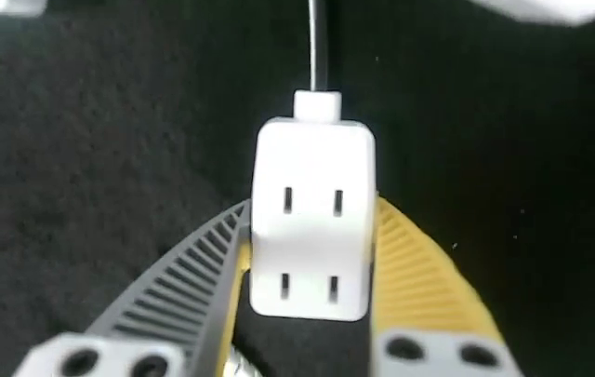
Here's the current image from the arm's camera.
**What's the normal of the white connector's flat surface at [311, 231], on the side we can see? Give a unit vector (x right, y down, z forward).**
x=0.02, y=0.28, z=-0.96

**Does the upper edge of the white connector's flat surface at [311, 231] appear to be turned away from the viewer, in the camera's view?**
Nope.

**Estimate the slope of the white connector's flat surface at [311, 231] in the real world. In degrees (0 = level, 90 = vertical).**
8°.

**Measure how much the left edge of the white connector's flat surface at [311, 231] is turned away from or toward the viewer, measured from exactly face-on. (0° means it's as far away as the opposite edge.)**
Toward the viewer by 3°.

